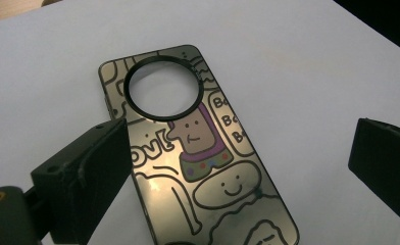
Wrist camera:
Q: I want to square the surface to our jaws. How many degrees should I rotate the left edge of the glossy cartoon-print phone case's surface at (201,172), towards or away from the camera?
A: turn it 10 degrees away from the camera
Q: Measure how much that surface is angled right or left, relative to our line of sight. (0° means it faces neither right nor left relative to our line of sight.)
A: 6 degrees right
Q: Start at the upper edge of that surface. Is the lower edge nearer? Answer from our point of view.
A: yes
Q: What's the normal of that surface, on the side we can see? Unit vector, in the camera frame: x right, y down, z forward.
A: [0.10, -0.44, -0.89]
